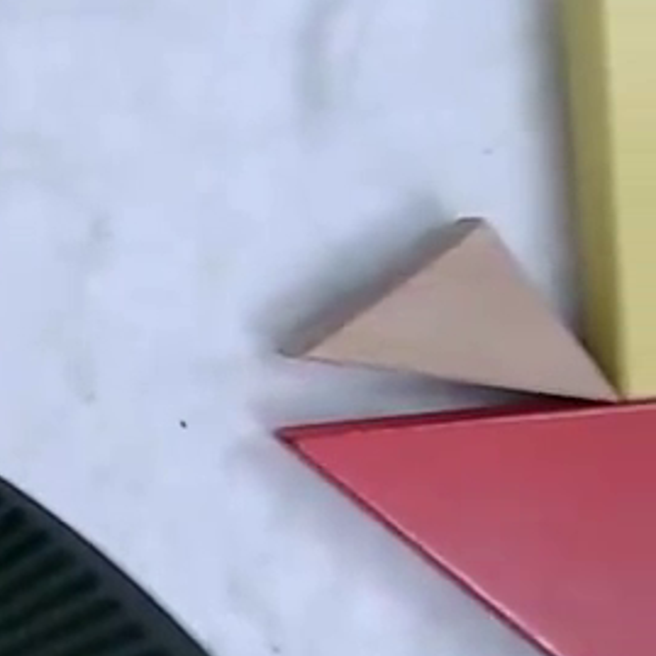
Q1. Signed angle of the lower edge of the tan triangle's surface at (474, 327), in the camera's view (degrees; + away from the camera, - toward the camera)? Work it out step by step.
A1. Normal (right, down, forward): [0.35, 0.09, -0.93]
Result: 6

